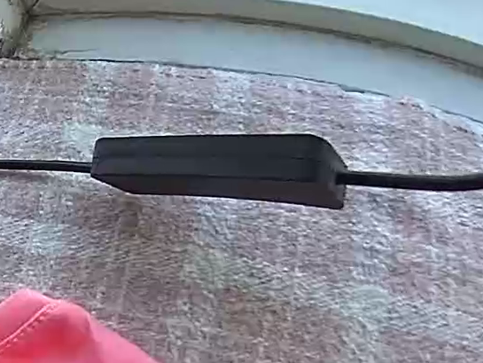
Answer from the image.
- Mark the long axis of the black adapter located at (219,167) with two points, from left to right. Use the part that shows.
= (91,164) and (345,177)
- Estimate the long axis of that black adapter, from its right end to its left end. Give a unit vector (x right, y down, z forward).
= (-0.91, -0.04, 0.41)
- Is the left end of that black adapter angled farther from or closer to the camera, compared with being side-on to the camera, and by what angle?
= Farther from the camera by 28 deg.
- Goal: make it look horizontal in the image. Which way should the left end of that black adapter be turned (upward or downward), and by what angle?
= Turn it downward by 3 deg.
